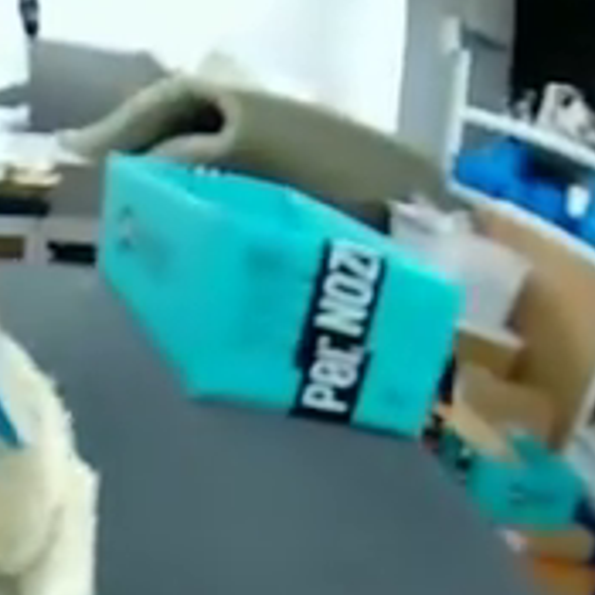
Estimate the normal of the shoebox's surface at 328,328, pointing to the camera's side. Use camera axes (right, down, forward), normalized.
x=0.39, y=0.31, z=-0.86
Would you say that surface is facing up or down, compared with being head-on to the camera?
down
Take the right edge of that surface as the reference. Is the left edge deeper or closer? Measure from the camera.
closer
